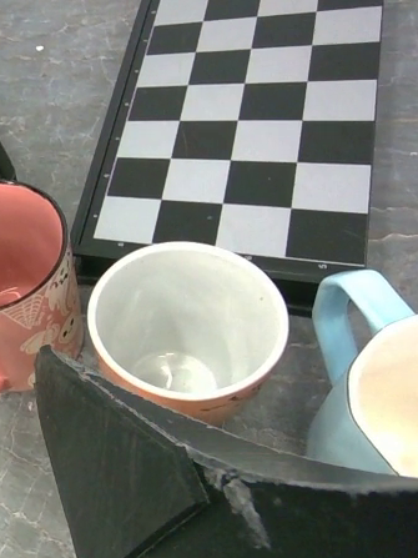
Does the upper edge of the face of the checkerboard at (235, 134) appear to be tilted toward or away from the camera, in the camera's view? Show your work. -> Normal (right, down, forward): [0.09, -0.52, -0.85]
Result: away from the camera
